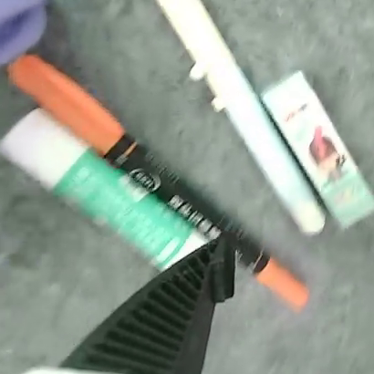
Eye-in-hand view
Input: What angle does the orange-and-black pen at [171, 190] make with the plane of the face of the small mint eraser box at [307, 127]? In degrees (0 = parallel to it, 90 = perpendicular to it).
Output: 7 deg
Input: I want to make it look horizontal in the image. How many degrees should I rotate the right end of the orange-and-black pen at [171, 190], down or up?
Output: turn it 39 deg up
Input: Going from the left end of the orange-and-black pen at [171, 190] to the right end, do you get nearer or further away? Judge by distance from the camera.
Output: further away
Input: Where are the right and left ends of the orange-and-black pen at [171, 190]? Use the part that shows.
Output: [307, 301] and [14, 61]
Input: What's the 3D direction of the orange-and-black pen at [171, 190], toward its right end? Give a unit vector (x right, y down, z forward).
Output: x=0.74, y=0.63, z=0.23
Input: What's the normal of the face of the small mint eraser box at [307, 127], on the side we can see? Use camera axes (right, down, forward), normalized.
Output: x=-0.07, y=0.25, z=-0.97
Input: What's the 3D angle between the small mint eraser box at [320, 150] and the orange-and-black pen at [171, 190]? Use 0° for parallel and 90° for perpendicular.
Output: 14 deg
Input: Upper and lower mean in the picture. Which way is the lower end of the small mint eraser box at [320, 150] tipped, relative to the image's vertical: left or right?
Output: right
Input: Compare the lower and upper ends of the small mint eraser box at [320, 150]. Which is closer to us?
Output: upper
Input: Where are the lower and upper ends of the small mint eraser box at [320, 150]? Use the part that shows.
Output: [360, 219] and [280, 80]
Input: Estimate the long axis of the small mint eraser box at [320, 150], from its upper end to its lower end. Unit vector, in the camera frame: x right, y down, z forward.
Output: x=0.56, y=0.80, z=0.21
